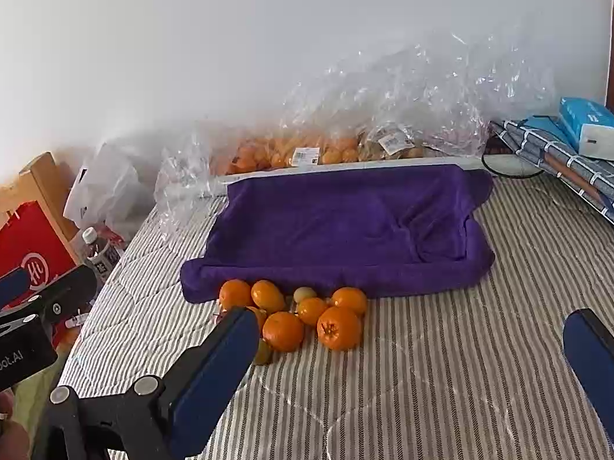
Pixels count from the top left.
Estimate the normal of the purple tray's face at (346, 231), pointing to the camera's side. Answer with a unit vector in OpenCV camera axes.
x=-0.28, y=-0.74, z=-0.61
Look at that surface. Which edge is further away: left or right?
Left
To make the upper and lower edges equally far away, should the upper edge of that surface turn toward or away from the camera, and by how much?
Turn it 49 degrees toward the camera
